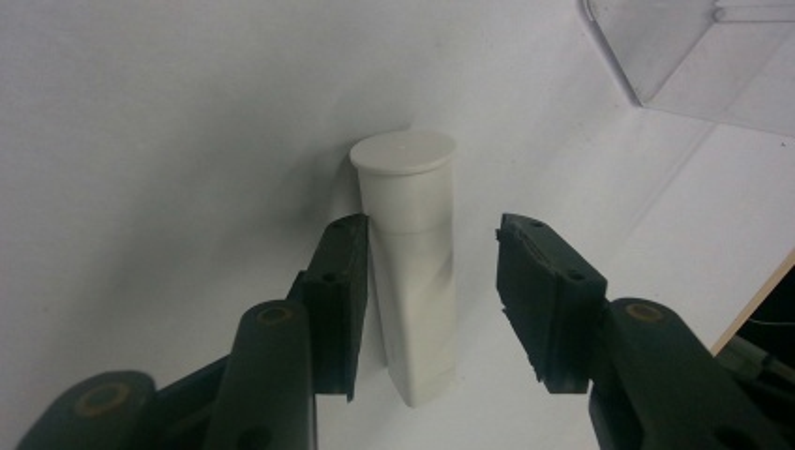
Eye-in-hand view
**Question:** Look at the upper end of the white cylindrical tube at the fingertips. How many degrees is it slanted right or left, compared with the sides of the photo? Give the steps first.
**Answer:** Ends: upper (404, 131); lower (424, 405)
Result: 4° left

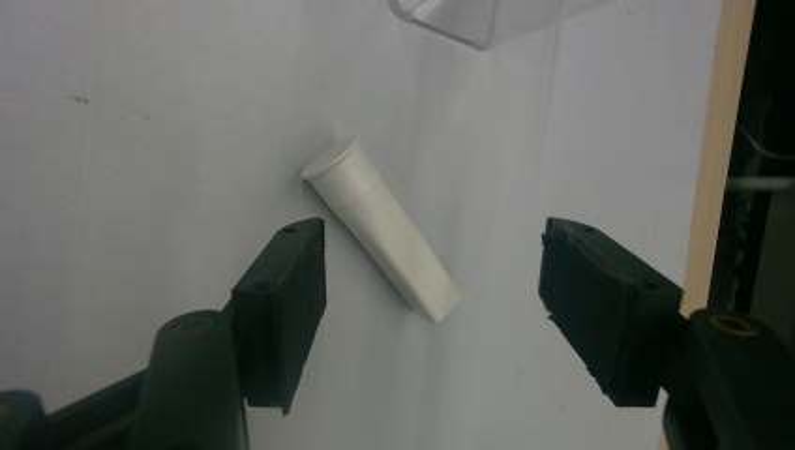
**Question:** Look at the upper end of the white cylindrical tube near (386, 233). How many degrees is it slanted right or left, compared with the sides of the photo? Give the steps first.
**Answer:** Ends: upper (326, 149); lower (447, 316)
Result: 36° left

